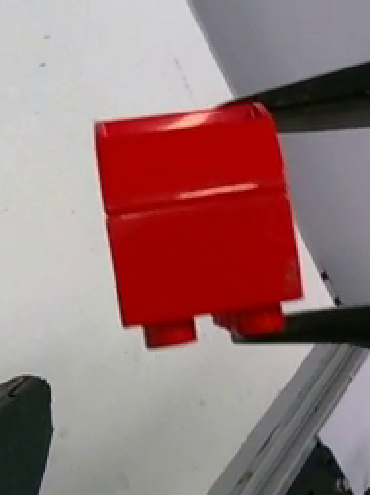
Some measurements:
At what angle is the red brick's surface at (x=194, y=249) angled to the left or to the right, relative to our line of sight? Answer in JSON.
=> {"direction": "right", "degrees": 4}
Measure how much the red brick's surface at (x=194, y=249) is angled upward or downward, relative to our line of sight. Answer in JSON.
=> {"direction": "up", "degrees": 2}
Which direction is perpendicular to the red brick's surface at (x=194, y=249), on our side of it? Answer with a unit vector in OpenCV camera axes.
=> (0.06, -0.03, -1.00)
